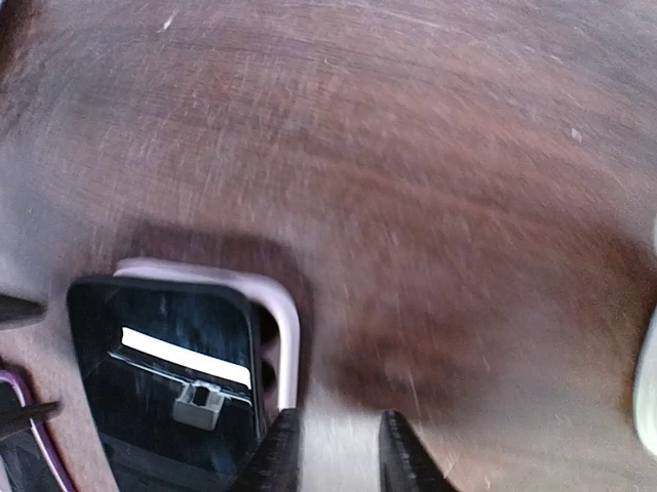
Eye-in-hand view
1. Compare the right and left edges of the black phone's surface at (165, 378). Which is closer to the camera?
Right
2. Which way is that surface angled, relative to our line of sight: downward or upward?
Down
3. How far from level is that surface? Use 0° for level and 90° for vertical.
6 degrees
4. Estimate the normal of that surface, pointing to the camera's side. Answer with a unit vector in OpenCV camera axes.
x=-0.09, y=0.14, z=-0.99
